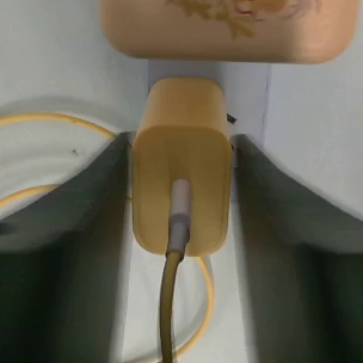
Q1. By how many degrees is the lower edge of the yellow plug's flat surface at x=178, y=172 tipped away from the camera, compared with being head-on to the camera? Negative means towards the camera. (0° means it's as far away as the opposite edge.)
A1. 24

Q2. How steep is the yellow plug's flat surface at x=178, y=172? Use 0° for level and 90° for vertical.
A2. 5 deg

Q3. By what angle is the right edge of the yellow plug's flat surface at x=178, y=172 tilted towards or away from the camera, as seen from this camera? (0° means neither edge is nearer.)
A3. 6 deg towards

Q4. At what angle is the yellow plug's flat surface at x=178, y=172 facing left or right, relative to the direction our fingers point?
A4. 5 deg left

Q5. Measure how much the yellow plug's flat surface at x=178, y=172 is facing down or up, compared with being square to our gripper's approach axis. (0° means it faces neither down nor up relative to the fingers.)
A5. 37 deg up

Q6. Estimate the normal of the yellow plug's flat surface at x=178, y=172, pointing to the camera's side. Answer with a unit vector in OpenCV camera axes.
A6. x=-0.09, y=0.42, z=-0.90

